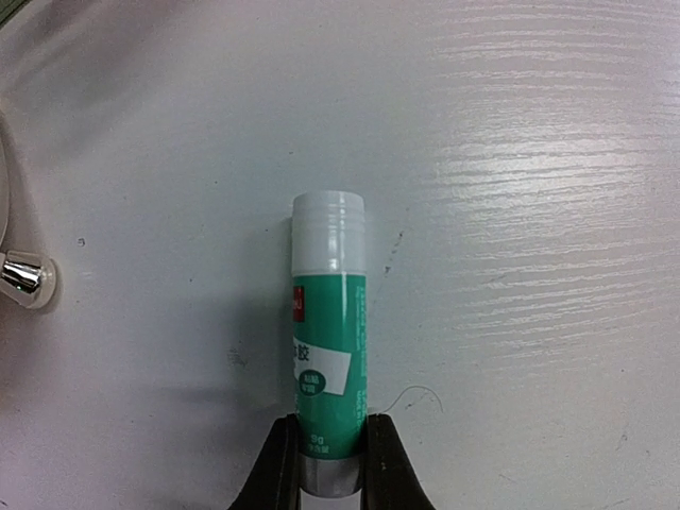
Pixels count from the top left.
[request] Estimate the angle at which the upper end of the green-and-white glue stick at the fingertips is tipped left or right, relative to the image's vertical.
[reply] left by 1°
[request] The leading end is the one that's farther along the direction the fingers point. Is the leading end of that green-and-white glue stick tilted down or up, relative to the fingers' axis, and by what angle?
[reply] up by 58°
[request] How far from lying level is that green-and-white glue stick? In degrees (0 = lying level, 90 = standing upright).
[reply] 4°
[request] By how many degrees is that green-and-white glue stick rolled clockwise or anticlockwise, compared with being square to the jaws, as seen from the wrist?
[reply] anticlockwise by 2°
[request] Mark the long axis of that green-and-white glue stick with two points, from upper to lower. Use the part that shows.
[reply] 326,191 and 334,496
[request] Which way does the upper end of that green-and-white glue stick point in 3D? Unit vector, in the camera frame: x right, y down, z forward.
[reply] x=-0.03, y=-0.99, z=0.10
